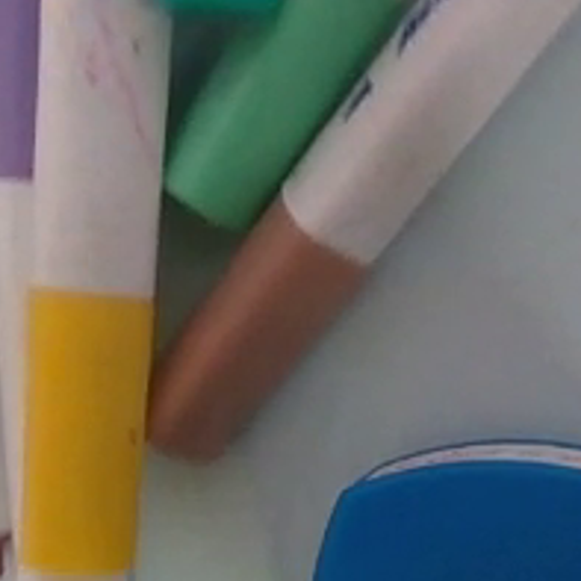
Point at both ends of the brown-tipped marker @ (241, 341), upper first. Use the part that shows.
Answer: (322, 231) and (160, 450)
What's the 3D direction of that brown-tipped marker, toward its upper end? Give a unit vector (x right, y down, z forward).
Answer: (0.59, -0.78, -0.20)
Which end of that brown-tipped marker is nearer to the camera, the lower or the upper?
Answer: The upper end
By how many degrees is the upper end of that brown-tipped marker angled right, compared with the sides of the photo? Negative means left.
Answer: 37
